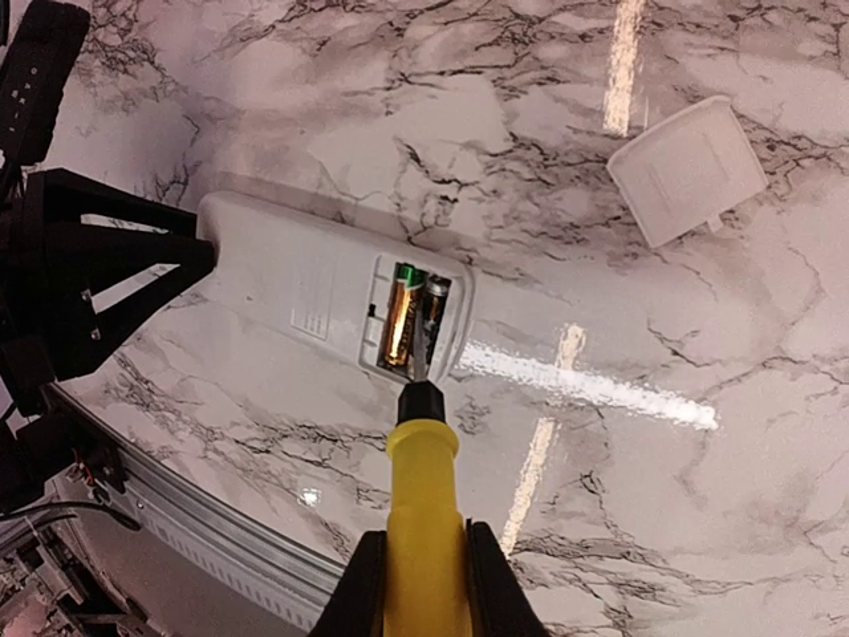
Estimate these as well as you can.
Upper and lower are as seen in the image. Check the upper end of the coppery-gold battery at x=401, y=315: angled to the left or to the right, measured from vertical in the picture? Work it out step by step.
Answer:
Ends: upper x=411, y=265; lower x=392, y=366
Result: Right.
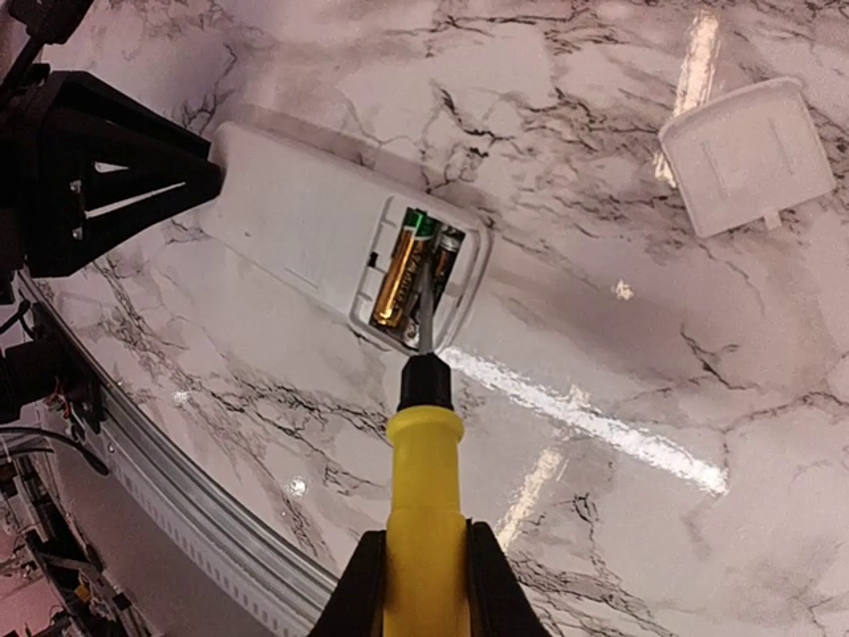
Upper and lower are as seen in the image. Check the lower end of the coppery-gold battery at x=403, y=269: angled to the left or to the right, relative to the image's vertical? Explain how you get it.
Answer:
Ends: lower x=382, y=327; upper x=424, y=212
Result: Left.
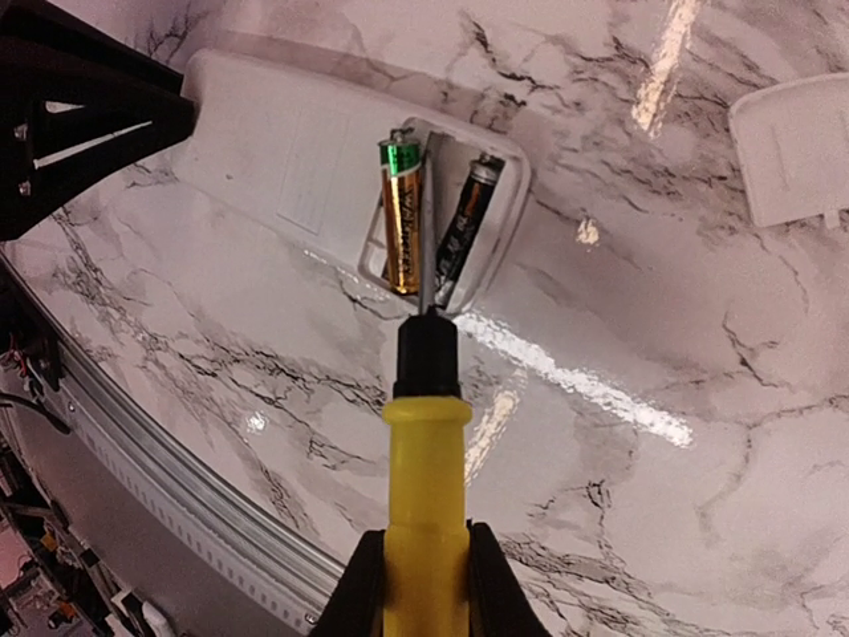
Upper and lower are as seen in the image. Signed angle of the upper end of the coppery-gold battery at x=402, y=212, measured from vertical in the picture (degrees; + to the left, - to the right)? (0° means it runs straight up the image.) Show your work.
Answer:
Ends: upper x=402, y=129; lower x=403, y=295
Result: 0
